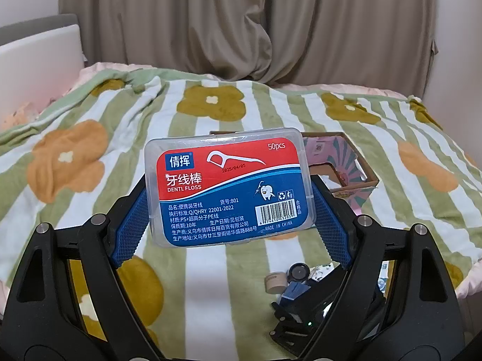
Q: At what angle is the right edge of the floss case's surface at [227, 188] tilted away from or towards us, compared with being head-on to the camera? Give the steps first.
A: Normal (right, down, forward): x=0.13, y=-0.07, z=-0.99
Result: 4 deg away
